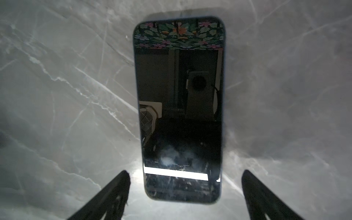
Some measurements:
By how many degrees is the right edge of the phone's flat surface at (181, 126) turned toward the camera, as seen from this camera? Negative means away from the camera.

6

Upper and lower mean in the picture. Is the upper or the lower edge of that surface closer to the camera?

Upper

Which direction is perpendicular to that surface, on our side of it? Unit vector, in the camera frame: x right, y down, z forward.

(-0.15, 0.12, -0.98)

